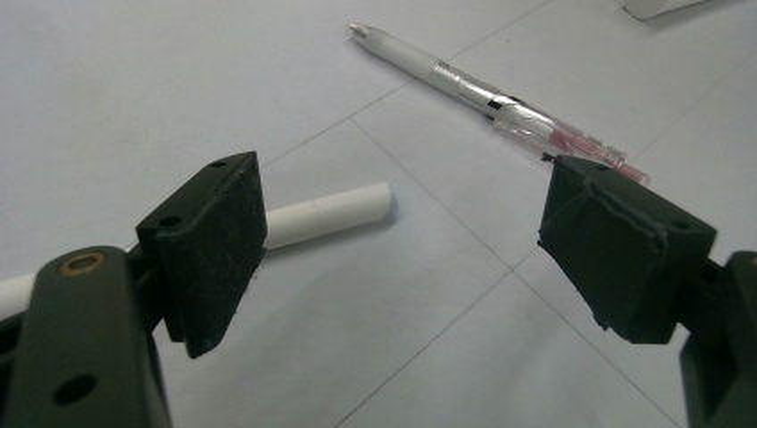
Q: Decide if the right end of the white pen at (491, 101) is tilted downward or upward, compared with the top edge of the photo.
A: Down.
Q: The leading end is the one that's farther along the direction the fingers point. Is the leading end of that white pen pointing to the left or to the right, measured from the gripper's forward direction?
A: Left.
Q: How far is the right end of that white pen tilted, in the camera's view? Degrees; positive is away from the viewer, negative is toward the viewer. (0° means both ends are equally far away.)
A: -16
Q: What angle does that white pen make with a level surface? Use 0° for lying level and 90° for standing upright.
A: 1°.
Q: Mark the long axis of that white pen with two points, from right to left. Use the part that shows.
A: (646, 182) and (348, 27)
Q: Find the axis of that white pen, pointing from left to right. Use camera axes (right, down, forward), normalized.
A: [0.78, 0.54, -0.32]
